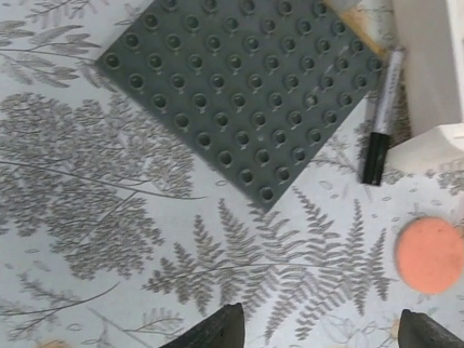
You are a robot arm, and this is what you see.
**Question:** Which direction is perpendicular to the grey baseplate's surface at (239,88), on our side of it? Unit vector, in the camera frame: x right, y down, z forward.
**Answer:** x=0.09, y=-0.16, z=-0.98

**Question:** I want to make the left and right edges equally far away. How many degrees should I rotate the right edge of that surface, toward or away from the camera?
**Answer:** Turn it toward the camera by 7°.

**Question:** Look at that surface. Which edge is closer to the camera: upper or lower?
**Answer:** Lower.

